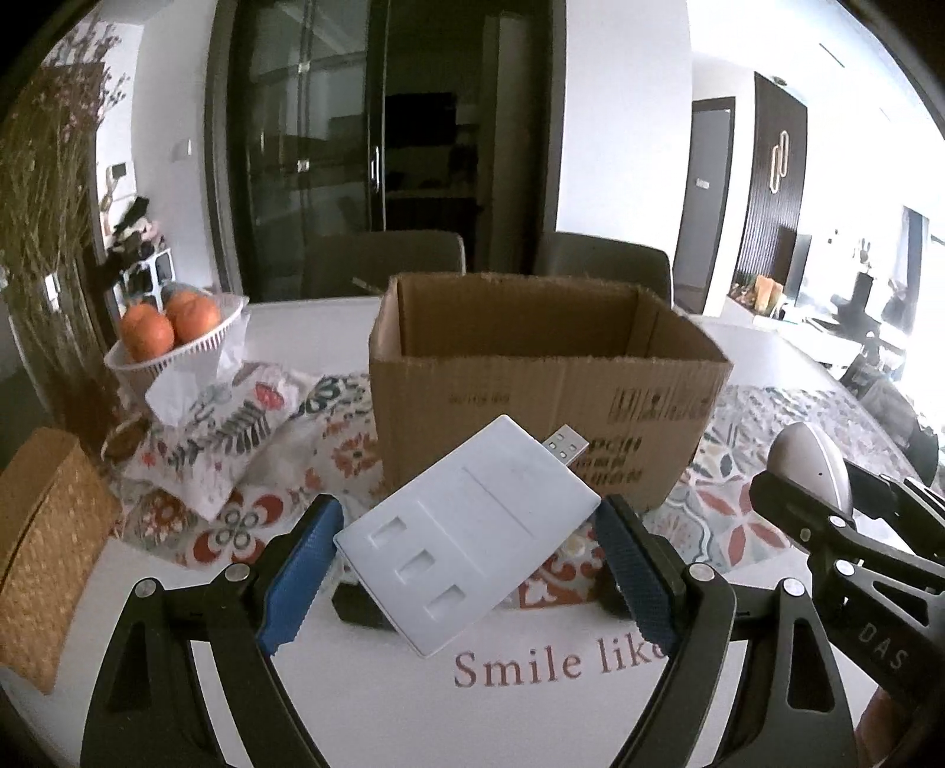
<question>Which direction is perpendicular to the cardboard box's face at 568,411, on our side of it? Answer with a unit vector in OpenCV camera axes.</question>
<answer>(0.07, 0.56, -0.82)</answer>
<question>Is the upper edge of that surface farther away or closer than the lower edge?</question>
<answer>Closer</answer>
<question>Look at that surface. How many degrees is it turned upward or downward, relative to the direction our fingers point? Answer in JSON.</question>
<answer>{"direction": "down", "degrees": 22}</answer>
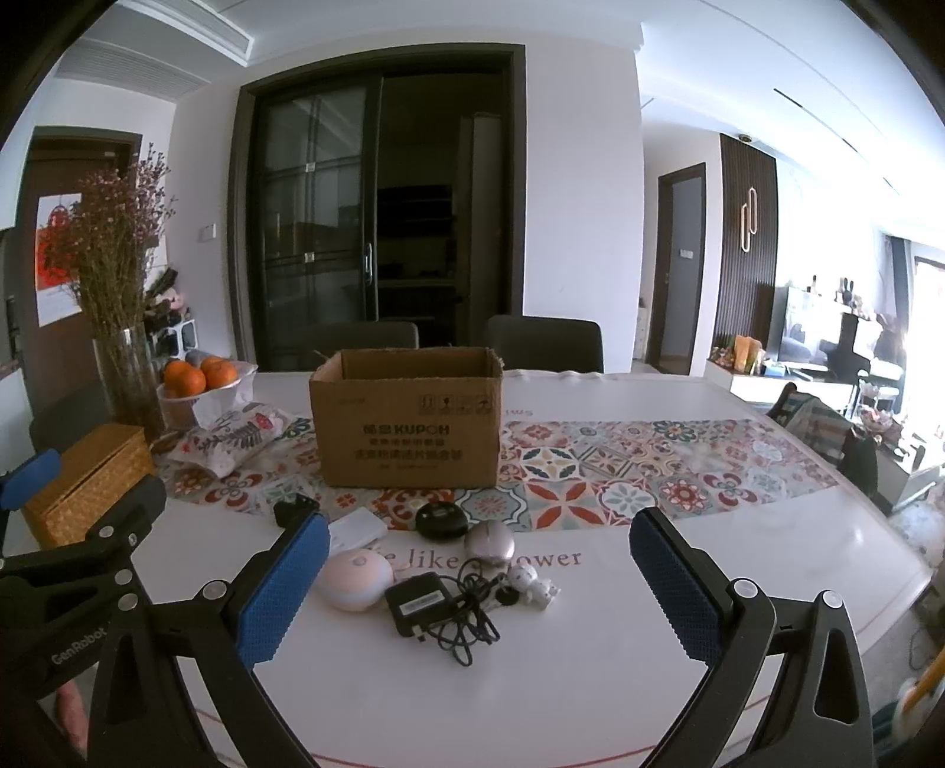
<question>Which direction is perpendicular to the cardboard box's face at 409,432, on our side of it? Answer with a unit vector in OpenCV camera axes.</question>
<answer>(0.04, 0.36, -0.93)</answer>
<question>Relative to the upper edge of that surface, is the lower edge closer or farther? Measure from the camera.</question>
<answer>Farther</answer>
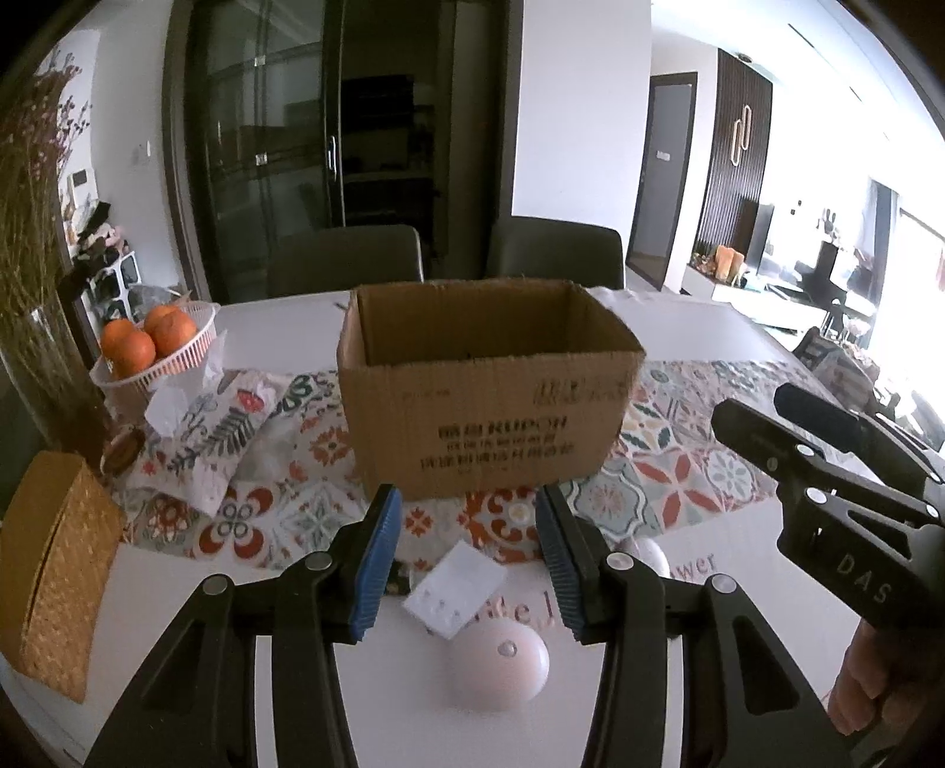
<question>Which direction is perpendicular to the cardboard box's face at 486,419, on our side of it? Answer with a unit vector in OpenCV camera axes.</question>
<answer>(0.17, 0.61, -0.77)</answer>
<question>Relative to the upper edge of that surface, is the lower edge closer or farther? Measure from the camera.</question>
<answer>Farther</answer>
